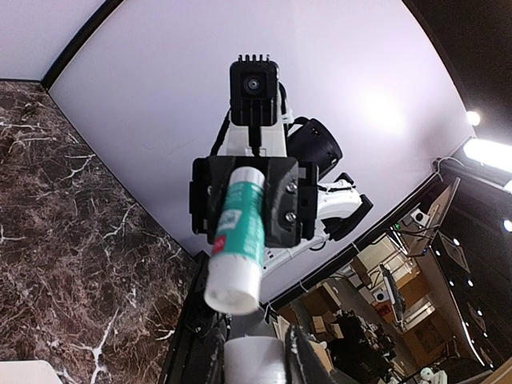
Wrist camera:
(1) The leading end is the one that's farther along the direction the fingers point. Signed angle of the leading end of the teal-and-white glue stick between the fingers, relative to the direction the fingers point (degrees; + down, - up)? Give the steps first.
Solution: Ends: upper (247, 166); lower (231, 313)
Axis, lower to upper (right, down, forward): [0.03, -0.63, 0.78]
Fingers: [-0.02, -0.40, 0.92]
Result: -15
